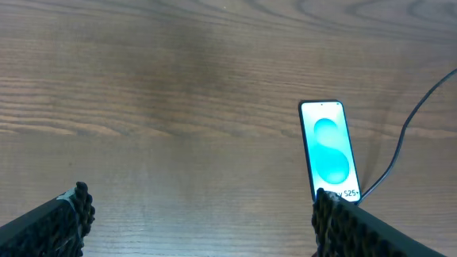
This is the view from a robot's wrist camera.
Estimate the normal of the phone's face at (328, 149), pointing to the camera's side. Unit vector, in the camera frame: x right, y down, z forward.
[0.20, -0.20, -0.96]
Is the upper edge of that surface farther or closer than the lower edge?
Farther
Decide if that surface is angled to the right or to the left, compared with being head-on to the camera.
To the right
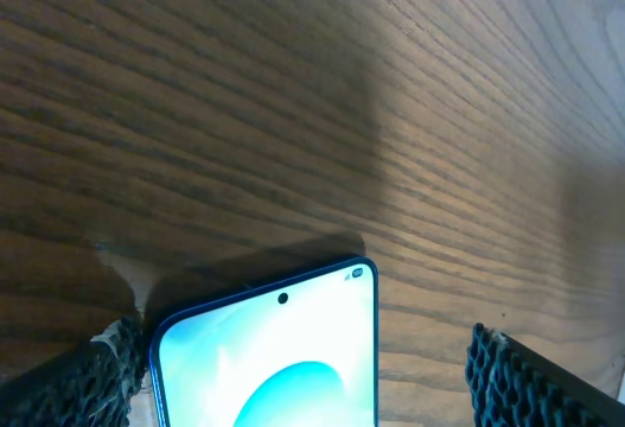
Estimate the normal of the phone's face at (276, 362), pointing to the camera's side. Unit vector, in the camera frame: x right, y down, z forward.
[0.58, 0.13, -0.80]
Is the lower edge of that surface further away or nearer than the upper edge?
Further away
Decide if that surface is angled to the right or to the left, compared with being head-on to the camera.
To the right
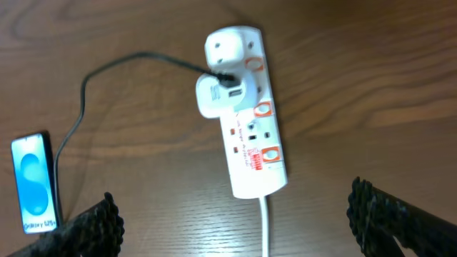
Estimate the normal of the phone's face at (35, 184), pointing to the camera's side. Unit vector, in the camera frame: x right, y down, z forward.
[-0.25, 0.01, -0.97]
